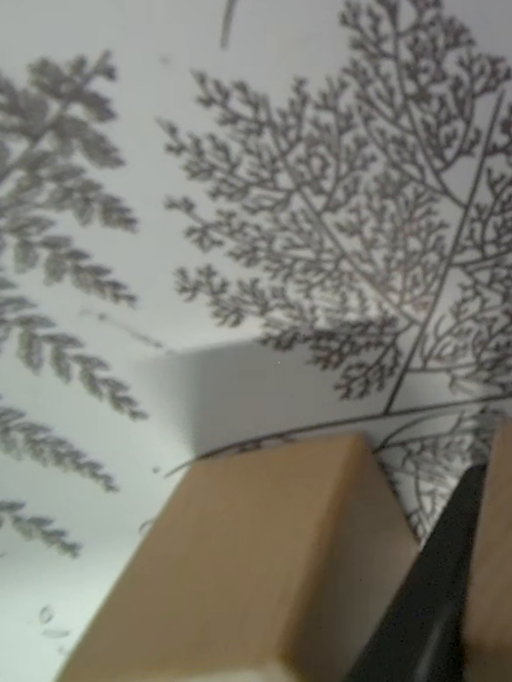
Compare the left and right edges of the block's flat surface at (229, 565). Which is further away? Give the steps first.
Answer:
Normal (right, down, forward): x=-0.43, y=-0.76, z=-0.49
Result: Left.
